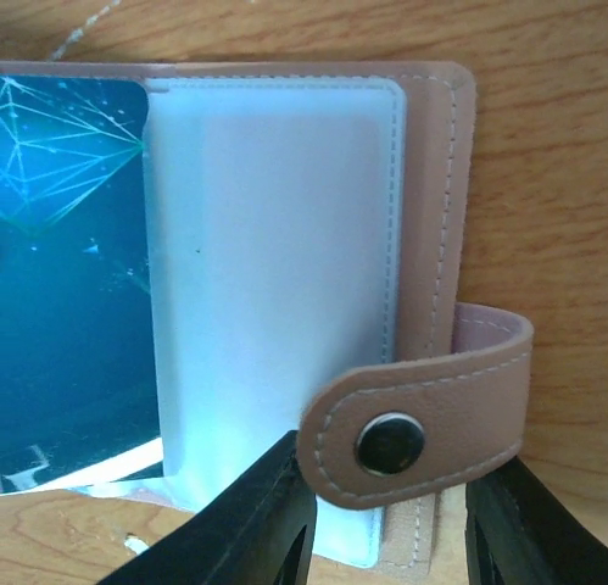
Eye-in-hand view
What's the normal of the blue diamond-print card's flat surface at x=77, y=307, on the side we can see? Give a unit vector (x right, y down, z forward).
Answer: (0.18, 0.20, -0.96)
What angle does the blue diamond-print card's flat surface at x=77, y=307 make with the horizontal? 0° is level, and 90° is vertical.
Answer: 36 degrees.
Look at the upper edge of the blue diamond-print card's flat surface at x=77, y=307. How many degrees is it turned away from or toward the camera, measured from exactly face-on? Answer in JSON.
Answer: {"direction": "toward", "degrees": 13}
